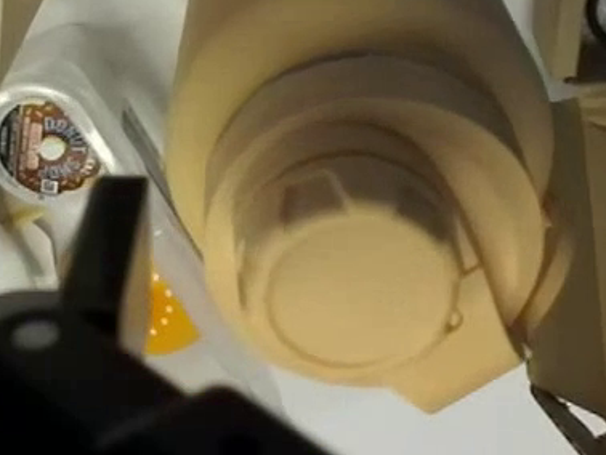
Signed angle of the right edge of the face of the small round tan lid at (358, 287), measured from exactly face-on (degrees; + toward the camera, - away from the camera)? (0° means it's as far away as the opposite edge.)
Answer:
-4
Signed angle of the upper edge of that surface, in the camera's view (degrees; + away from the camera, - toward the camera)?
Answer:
-32
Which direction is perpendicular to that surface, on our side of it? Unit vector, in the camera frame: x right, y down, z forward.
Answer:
x=0.01, y=0.49, z=-0.87
